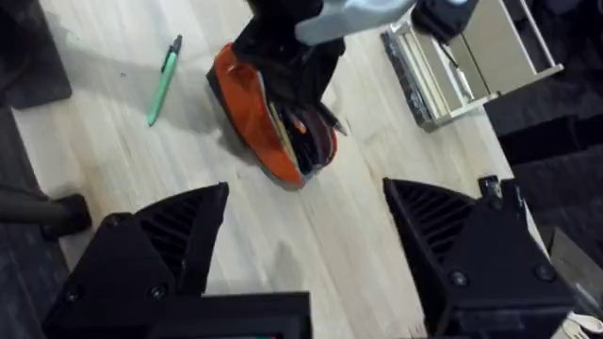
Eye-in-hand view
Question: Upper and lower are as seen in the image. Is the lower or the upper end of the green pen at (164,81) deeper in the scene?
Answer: Upper.

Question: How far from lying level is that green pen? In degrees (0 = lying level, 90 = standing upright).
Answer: 1°.

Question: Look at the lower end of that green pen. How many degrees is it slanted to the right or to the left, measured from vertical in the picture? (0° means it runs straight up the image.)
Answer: 17° left.

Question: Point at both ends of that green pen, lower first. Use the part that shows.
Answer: (150,126) and (179,34)

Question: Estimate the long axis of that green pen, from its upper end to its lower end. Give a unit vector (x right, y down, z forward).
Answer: x=-0.17, y=0.95, z=-0.25

